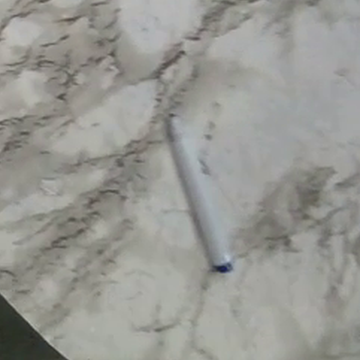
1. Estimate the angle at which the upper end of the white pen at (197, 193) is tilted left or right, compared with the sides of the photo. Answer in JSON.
{"direction": "left", "degrees": 20}
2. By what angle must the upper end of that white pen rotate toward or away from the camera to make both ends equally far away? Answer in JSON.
{"turn": "away", "degrees": 7}
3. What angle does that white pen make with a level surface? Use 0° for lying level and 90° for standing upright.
2 degrees.
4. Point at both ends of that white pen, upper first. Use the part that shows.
(169, 116) and (226, 272)
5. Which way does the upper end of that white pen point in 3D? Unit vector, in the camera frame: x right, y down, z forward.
[-0.33, -0.94, -0.10]
